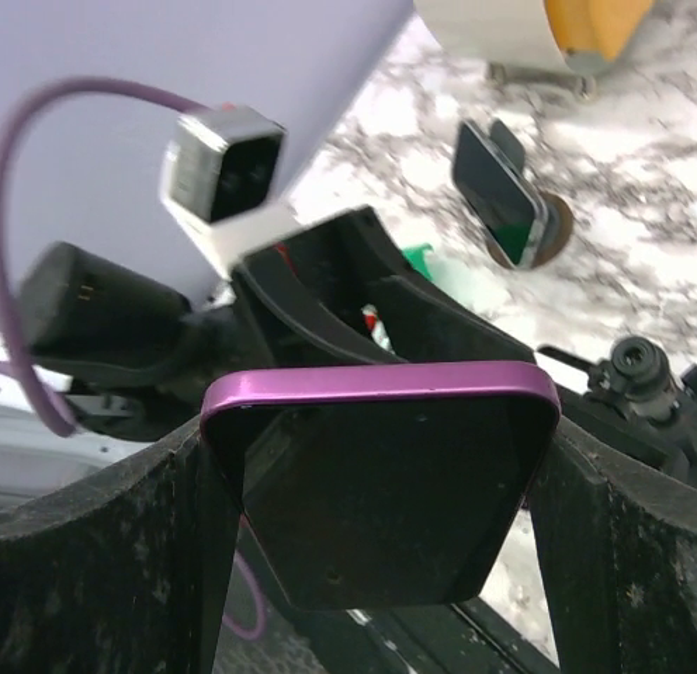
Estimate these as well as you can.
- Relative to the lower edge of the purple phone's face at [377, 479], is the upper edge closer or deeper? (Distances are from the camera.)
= closer
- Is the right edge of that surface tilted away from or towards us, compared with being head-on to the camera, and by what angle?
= 0 degrees
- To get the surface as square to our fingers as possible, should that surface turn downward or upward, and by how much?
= turn it 4 degrees down
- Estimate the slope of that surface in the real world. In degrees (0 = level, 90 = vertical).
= 73 degrees
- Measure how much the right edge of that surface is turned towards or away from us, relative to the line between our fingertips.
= 1 degree away
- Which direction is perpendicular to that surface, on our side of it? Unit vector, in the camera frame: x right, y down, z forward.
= x=-0.04, y=0.71, z=-0.70
